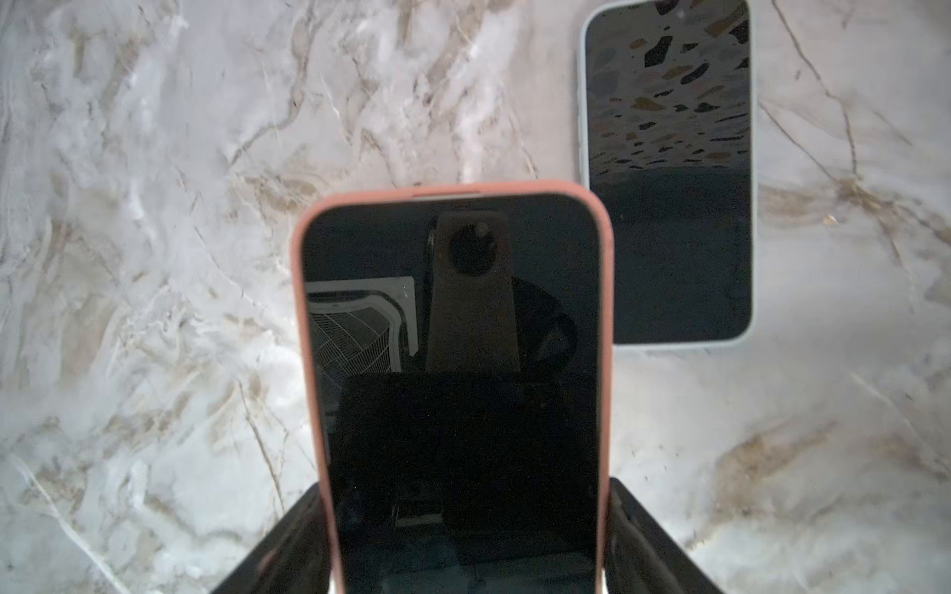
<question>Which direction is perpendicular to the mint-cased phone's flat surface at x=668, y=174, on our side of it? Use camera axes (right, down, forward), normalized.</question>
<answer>[-0.10, 0.03, -0.99]</answer>
